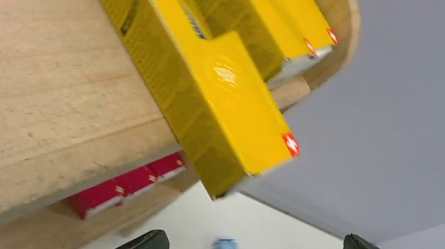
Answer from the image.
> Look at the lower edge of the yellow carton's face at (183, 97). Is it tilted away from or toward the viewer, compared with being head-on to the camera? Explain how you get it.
Normal (right, down, forward): (-0.74, 0.22, -0.64)
Result: away from the viewer
